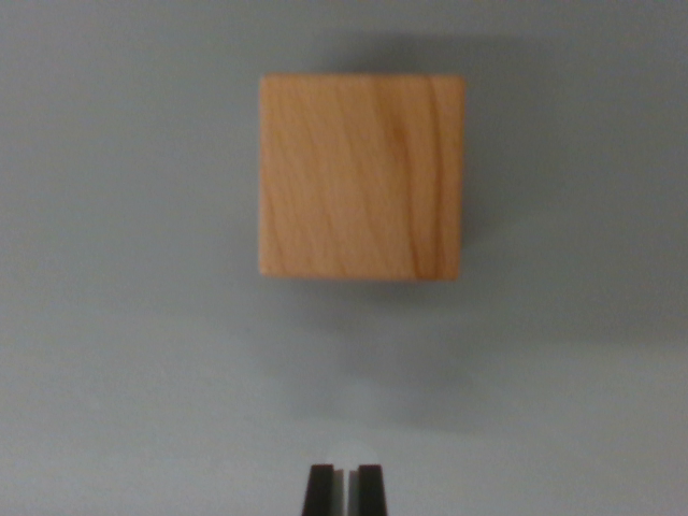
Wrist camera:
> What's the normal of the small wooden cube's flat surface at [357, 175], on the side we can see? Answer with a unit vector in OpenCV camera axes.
(-0.01, 0.07, -1.00)
